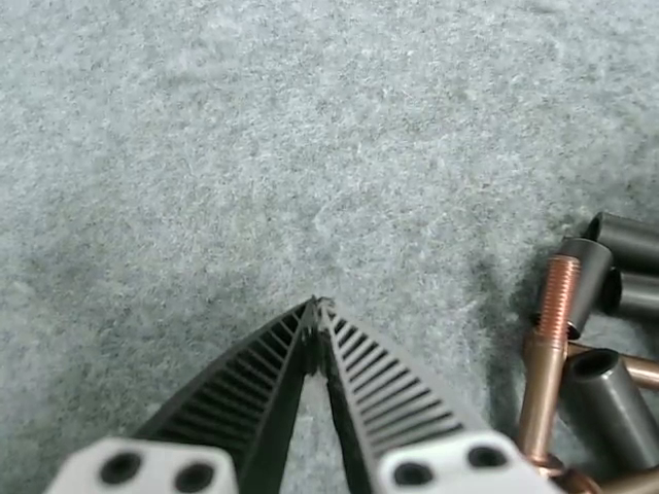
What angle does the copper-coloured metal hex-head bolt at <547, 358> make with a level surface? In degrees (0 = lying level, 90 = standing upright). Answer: 13°
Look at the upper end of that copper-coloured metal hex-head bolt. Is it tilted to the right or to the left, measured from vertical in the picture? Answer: to the right
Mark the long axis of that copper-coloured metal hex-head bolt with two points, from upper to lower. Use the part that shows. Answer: <564, 255> and <528, 467>
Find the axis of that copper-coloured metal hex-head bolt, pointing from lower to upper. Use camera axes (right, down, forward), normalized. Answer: x=0.24, y=-0.96, z=0.16
